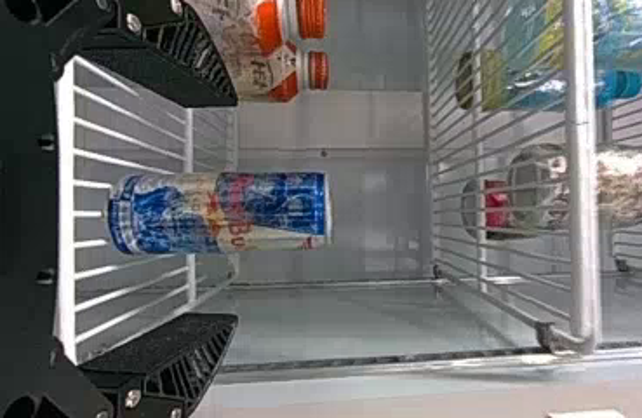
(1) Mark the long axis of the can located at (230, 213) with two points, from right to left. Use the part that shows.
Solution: (330, 208) and (109, 219)
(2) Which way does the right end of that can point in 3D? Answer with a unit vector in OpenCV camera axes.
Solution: x=1.00, y=-0.05, z=-0.04
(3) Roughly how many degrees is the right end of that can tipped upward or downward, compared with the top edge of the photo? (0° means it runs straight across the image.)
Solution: 3 degrees up.
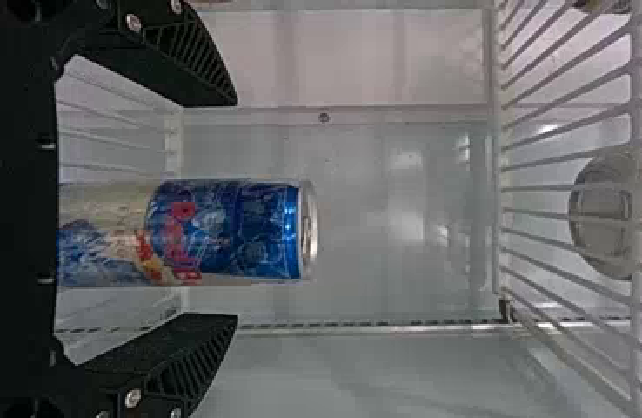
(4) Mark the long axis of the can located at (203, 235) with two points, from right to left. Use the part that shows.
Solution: (317, 238) and (57, 231)
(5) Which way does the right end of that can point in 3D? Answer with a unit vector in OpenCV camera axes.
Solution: x=0.99, y=0.03, z=-0.15
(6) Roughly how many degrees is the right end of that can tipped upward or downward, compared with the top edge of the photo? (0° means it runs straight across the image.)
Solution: 2 degrees down.
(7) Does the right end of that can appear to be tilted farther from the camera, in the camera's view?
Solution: No.
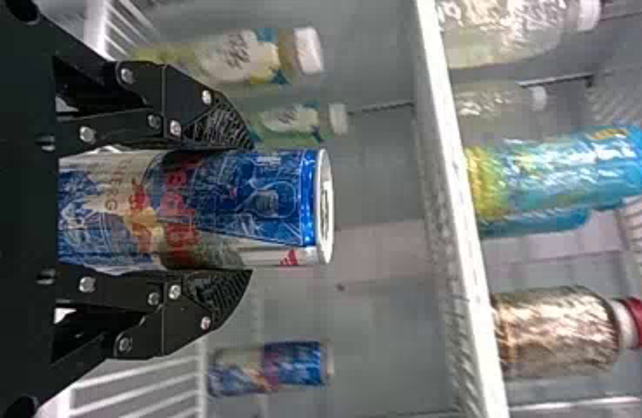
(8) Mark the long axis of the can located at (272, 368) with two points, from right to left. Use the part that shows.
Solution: (332, 359) and (207, 377)
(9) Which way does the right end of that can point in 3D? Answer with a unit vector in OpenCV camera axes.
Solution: x=0.96, y=-0.18, z=-0.22
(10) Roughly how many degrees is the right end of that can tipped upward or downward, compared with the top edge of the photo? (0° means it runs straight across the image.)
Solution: 8 degrees up.
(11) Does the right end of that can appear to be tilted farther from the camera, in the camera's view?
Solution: No.
